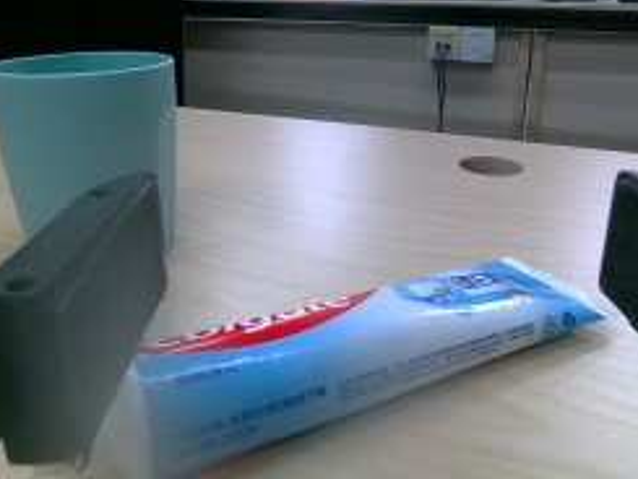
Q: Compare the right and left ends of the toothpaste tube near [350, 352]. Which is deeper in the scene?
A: right
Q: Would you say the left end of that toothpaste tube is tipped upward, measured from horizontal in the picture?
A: no
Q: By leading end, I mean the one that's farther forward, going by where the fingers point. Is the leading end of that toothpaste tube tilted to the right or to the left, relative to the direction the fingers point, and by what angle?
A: right by 58°
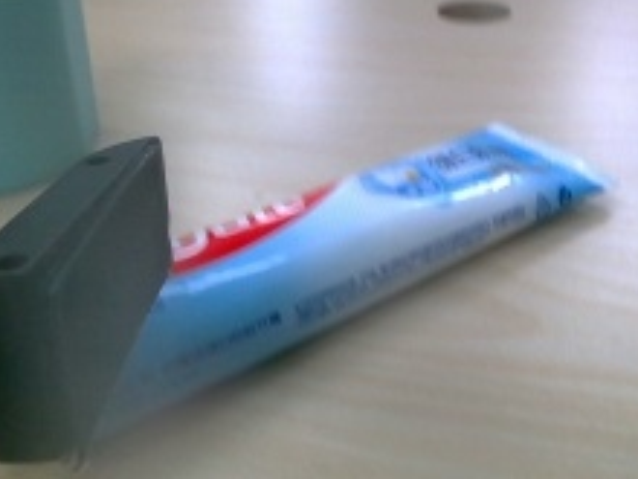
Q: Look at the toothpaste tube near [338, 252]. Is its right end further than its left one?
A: yes
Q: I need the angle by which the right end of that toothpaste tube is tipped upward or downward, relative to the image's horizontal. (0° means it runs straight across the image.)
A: up by 27°
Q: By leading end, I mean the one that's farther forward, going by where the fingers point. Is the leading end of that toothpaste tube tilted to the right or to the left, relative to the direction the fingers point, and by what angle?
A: right by 49°
